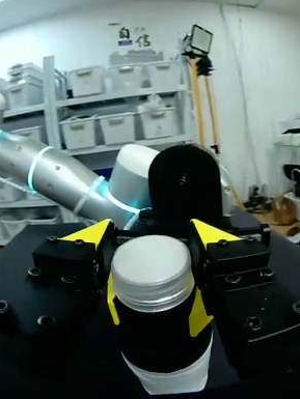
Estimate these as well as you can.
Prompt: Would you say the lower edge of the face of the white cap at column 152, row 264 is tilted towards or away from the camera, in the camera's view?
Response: towards the camera

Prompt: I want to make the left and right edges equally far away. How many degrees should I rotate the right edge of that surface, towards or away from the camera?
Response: turn it away from the camera by 7°

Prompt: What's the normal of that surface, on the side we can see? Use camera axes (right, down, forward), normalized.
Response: (-0.10, -0.79, -0.60)

